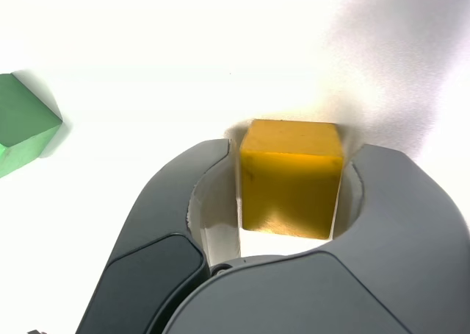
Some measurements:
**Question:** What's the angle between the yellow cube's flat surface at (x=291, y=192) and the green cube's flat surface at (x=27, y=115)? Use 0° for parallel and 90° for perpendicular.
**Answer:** 87°

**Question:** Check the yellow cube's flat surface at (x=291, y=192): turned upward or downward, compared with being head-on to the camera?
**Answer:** Downward

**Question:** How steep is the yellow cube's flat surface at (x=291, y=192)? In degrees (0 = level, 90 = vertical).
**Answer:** 4°

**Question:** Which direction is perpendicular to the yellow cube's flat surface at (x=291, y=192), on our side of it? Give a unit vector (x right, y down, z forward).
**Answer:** [-0.22, 0.39, -0.90]

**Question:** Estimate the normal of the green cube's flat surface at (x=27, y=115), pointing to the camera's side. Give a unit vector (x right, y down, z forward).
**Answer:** [0.73, -0.52, -0.45]

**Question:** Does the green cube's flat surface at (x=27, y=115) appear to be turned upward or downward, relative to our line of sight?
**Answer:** Upward

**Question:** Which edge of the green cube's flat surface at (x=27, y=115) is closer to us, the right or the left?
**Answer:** The left edge

